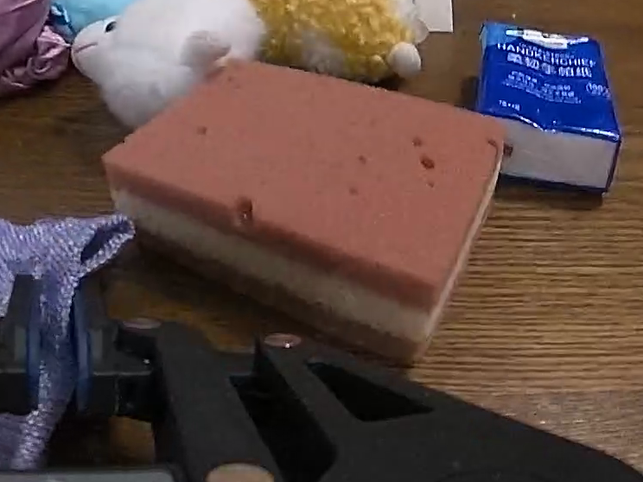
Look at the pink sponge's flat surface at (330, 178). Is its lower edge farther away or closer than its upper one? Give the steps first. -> Normal (right, down, forward): x=0.02, y=-0.71, z=-0.70
Result: closer
